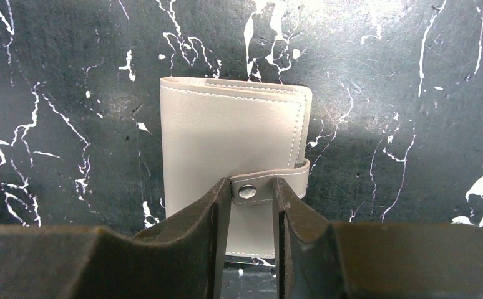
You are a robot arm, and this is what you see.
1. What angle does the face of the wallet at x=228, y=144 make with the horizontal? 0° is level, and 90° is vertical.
2°
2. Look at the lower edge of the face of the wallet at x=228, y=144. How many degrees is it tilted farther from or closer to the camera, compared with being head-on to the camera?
22° farther
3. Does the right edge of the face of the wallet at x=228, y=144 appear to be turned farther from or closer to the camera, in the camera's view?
closer
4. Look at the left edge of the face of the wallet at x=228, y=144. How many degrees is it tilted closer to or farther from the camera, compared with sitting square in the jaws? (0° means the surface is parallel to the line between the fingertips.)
4° farther
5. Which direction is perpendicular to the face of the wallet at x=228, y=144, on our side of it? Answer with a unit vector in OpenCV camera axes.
[-0.13, 0.39, -0.91]
